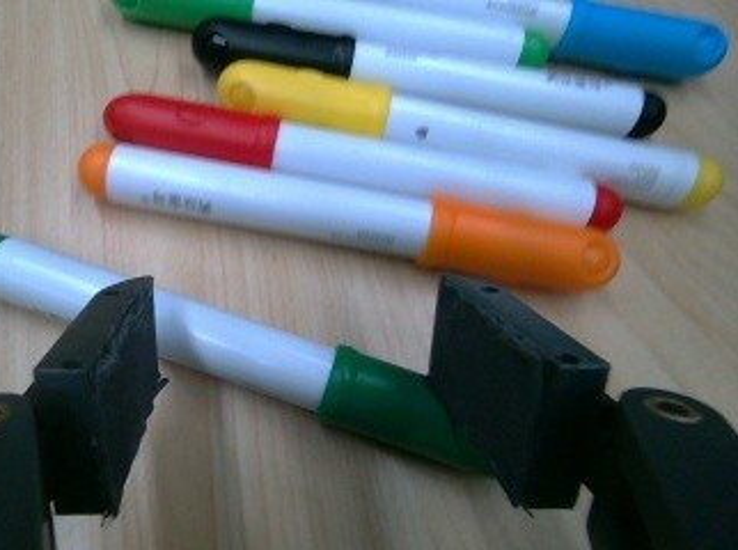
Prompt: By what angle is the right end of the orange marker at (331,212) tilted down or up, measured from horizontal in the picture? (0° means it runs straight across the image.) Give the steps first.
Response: Ends: right (617,270); left (79,163)
Result: 11° down

